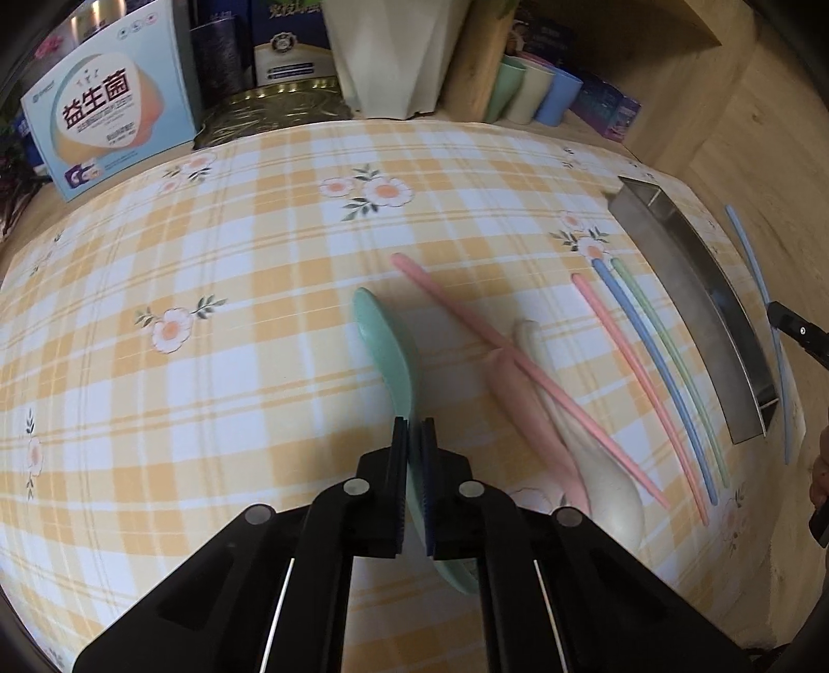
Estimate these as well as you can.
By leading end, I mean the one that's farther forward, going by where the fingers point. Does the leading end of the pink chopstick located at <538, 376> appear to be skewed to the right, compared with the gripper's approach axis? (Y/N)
N
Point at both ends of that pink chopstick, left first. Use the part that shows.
<391, 255> and <670, 506>
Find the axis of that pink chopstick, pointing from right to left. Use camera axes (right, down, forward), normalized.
(-0.73, -0.64, 0.22)
